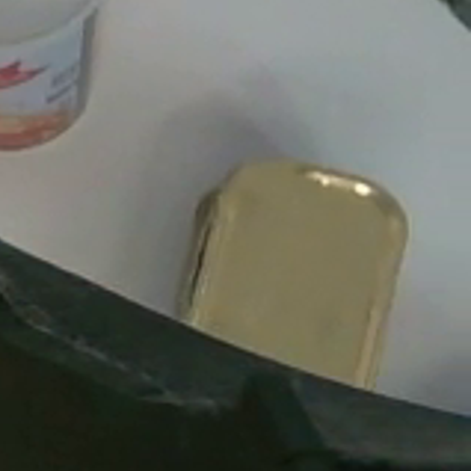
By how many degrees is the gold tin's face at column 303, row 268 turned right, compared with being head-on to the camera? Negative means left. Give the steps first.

Normal (right, down, forward): x=0.14, y=-0.20, z=-0.97
Result: 11

